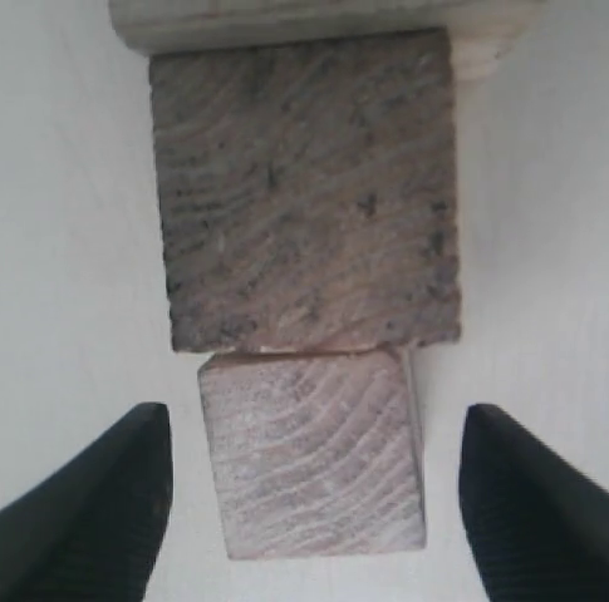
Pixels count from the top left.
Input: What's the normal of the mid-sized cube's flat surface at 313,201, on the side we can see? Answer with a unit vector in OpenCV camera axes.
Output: [-0.16, 0.18, -0.97]
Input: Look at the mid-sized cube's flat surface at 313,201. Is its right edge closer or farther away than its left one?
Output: closer
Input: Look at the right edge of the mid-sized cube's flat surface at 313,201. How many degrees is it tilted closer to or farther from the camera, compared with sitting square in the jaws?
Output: closer by 9°
